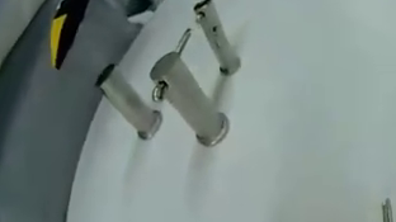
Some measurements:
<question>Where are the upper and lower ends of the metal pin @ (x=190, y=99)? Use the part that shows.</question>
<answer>(x=162, y=57) and (x=220, y=140)</answer>
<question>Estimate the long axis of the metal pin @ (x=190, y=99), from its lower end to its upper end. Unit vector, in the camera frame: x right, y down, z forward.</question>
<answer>(-0.47, -0.58, -0.66)</answer>
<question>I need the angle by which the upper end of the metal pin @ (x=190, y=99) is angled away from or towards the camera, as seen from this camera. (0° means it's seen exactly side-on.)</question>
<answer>Towards the camera by 40°</answer>
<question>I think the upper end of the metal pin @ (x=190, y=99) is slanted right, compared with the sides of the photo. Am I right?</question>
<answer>No</answer>
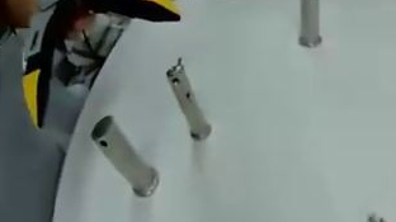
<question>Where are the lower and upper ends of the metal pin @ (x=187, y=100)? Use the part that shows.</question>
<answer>(x=204, y=137) and (x=171, y=62)</answer>
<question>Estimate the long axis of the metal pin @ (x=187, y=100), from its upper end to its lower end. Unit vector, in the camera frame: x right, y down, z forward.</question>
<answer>(0.34, 0.71, 0.62)</answer>
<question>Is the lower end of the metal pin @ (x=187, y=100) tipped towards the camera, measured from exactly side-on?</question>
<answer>No</answer>
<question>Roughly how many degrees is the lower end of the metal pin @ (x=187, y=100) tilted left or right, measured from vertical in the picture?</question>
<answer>Right by 23°</answer>
